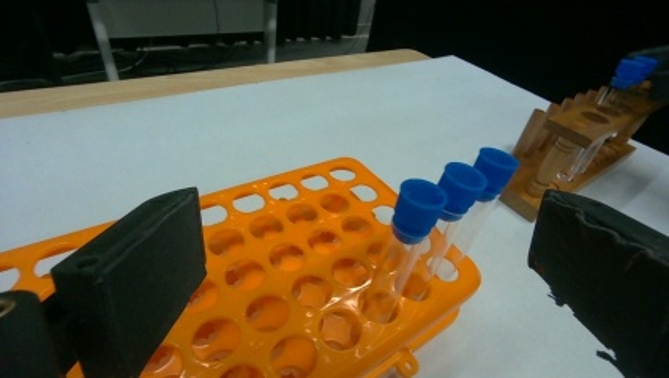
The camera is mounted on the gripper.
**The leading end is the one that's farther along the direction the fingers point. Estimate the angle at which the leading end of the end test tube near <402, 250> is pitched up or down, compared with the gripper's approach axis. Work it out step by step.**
Ends: lower <372, 321>; upper <431, 182>
Axis, upper to lower (right, down, forward): x=-0.12, y=0.73, z=0.68
Fingers: x=0.00, y=-0.30, z=0.95
Result: down by 64 degrees

